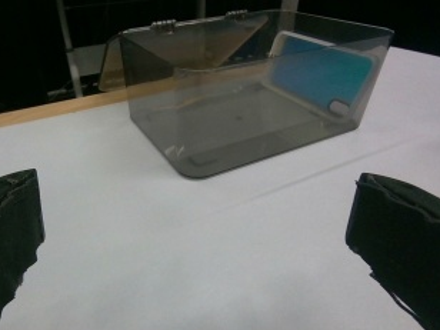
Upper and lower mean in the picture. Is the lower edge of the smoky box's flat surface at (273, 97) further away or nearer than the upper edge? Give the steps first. Normal (right, down, forward): [0.54, 0.51, -0.68]
Result: further away
